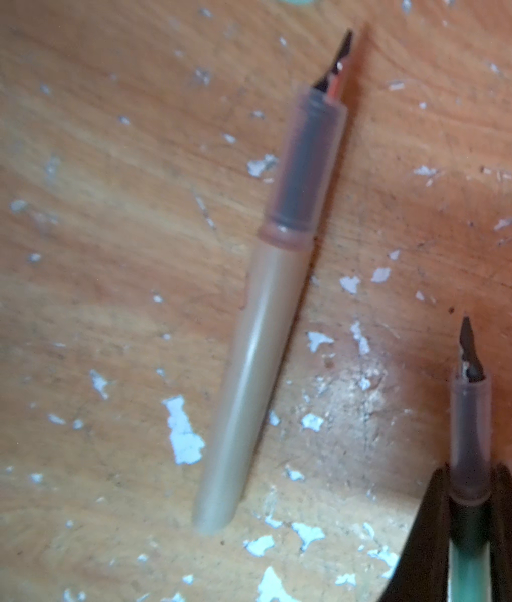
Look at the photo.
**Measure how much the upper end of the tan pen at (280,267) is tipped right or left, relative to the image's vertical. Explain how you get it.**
Ends: upper (344,27); lower (209,533)
Result: right by 15 degrees

